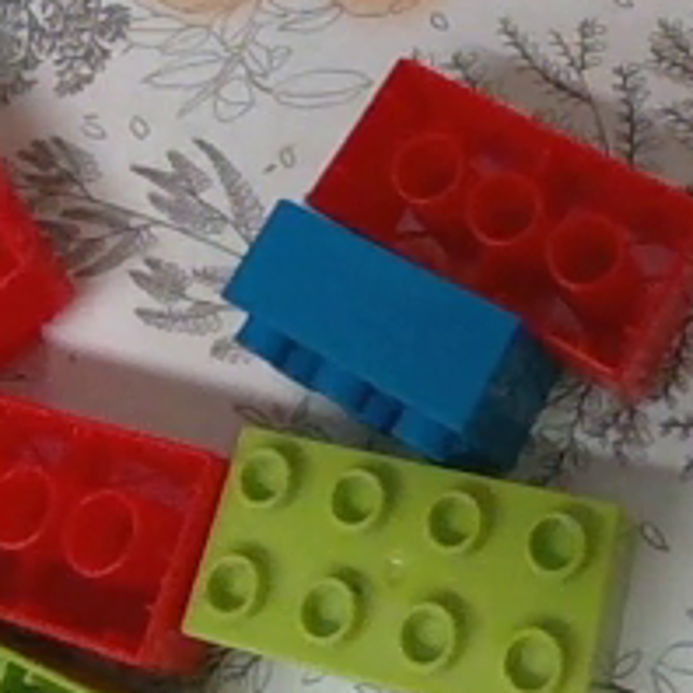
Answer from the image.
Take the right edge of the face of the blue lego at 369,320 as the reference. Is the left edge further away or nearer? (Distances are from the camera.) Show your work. Normal (right, down, forward): x=-0.32, y=-0.25, z=-0.91
Result: further away
